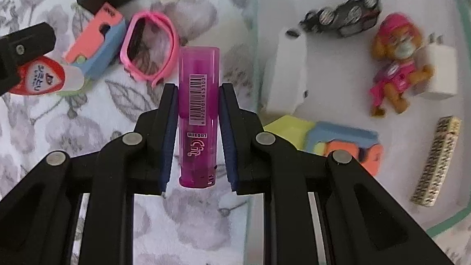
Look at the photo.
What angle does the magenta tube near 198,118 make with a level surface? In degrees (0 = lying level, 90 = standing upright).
17°

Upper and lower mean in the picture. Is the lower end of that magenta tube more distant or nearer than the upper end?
More distant

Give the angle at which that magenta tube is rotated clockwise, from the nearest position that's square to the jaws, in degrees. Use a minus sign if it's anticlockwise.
0

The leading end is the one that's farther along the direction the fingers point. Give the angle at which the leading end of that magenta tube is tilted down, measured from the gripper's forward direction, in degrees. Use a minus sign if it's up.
-69

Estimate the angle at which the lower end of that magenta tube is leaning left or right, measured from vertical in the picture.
1° left

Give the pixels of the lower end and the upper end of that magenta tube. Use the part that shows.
197,188 and 199,46

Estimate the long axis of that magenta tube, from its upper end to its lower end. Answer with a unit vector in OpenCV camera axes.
(-0.03, 0.95, 0.32)

